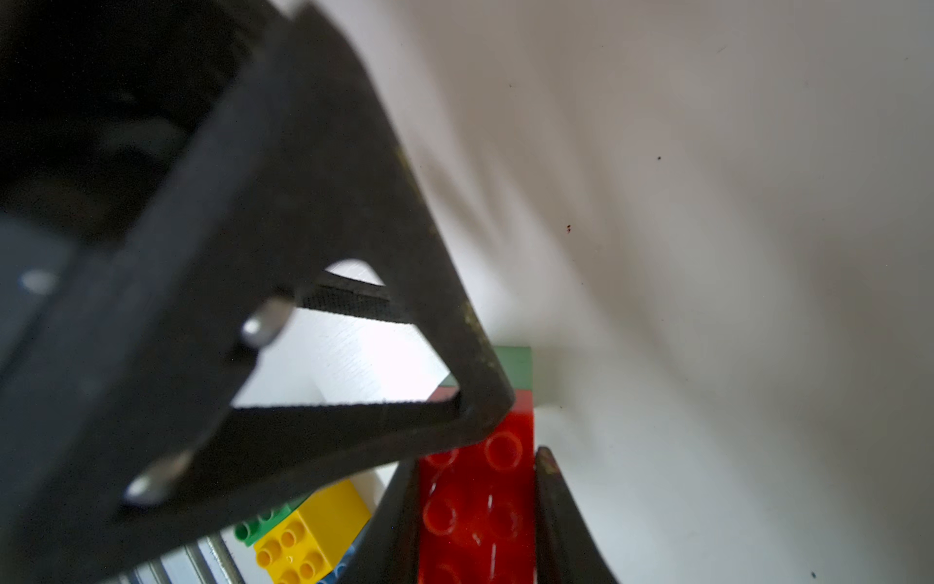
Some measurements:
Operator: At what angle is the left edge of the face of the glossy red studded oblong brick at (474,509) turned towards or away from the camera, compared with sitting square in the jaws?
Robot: 4° away.
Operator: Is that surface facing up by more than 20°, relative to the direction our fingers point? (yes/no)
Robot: Yes.
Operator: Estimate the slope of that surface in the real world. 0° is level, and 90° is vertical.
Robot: 14°.
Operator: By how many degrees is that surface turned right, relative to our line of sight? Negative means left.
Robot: -5
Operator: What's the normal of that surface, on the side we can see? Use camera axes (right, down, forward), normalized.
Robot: x=-0.10, y=-0.23, z=-0.97
